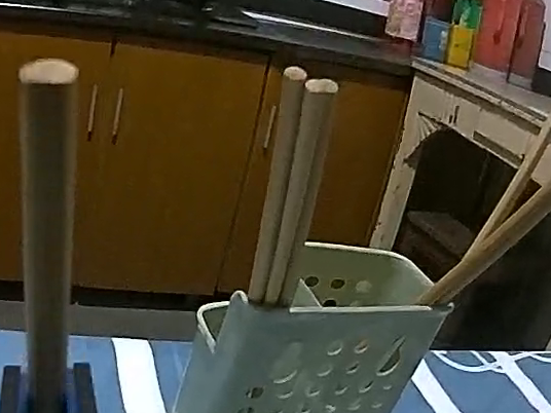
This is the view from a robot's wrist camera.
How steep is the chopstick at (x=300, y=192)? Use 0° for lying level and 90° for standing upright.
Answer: 63 degrees
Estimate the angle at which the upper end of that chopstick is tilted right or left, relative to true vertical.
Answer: left by 3 degrees
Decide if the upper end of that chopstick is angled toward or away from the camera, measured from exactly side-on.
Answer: toward
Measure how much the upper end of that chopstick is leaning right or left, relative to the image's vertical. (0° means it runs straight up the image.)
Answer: right by 12 degrees
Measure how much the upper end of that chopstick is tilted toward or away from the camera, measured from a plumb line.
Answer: toward by 27 degrees
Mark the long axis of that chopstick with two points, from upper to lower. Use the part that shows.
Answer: (x=321, y=78) and (x=274, y=306)
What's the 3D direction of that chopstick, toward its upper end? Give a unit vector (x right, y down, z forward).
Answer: x=0.13, y=-0.69, z=-0.71
